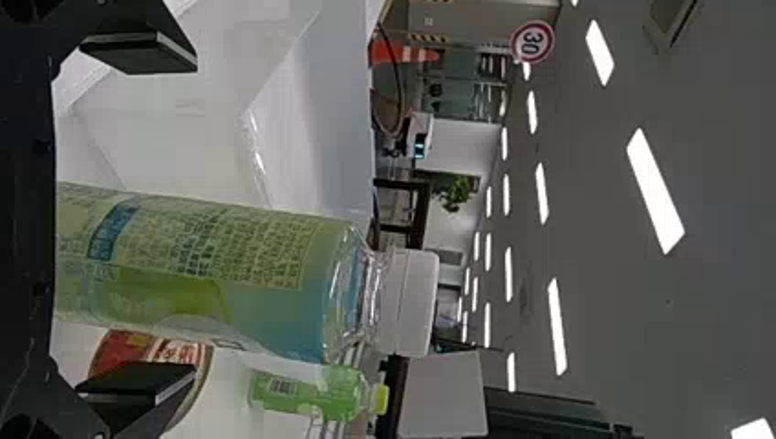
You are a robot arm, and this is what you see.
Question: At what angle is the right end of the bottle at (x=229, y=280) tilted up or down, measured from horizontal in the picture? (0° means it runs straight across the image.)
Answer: Down by 10°

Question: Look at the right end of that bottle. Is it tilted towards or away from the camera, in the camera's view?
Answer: Towards

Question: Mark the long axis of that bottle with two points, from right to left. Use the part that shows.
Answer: (x=379, y=306) and (x=34, y=247)

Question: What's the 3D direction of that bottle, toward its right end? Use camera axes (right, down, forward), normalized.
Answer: x=0.98, y=0.14, z=-0.12

